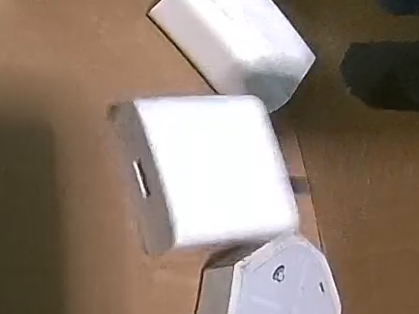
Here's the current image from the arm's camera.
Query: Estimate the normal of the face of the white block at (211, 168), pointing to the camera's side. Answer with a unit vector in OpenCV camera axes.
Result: (0.64, -0.30, -0.70)
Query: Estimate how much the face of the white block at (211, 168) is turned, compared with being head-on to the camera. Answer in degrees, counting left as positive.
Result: -42
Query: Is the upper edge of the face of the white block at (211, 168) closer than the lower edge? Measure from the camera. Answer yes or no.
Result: No.
